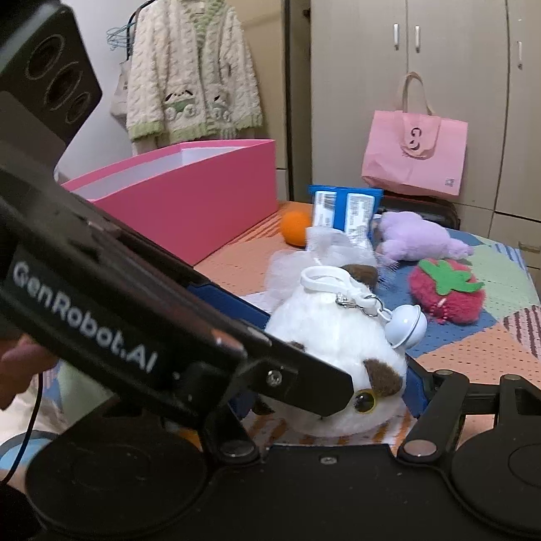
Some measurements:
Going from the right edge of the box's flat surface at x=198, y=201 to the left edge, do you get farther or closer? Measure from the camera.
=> Closer
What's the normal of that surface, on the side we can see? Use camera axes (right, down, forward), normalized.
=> x=0.85, y=0.21, z=-0.48
